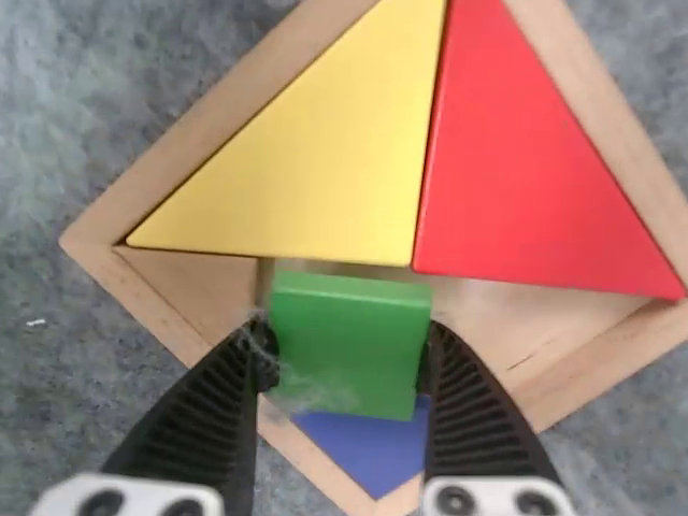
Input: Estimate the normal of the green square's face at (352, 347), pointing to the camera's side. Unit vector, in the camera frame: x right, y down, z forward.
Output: (-0.10, 0.36, -0.93)
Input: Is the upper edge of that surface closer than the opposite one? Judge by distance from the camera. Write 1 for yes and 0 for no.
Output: 1
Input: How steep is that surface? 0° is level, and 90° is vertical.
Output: 7°
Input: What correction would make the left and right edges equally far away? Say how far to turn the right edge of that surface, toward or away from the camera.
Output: turn it 5° away from the camera
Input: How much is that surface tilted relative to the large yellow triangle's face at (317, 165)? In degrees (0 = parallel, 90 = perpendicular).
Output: 8°
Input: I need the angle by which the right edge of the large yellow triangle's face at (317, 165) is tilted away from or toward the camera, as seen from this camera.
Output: 4° toward the camera
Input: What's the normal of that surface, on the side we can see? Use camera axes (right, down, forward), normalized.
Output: (-0.02, 0.25, -0.97)
